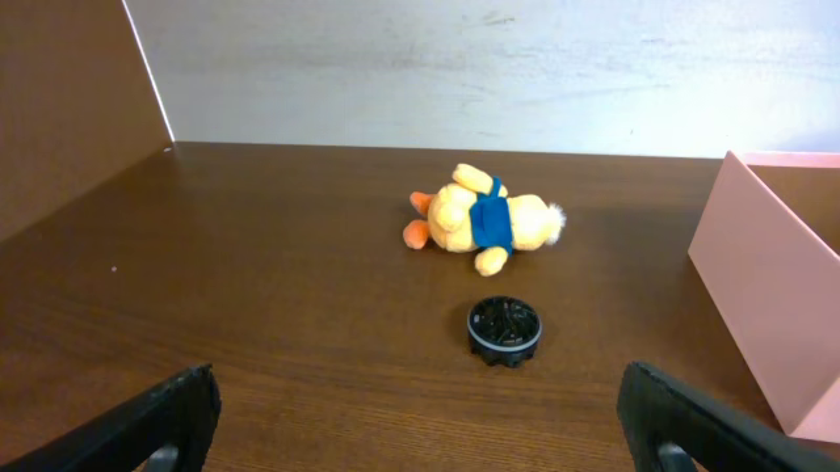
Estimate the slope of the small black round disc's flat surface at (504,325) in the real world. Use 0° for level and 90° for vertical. 4 degrees
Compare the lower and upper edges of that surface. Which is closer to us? lower
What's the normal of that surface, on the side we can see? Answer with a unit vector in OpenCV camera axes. (-0.08, -0.79, -0.61)
